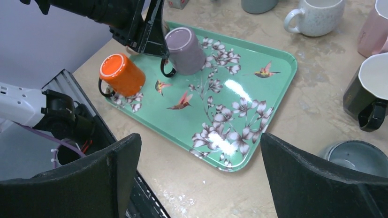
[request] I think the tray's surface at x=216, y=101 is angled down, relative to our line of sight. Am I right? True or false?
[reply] false
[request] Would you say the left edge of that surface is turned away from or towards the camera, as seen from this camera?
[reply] away
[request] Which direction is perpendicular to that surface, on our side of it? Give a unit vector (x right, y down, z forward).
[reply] [-0.31, -0.42, -0.85]
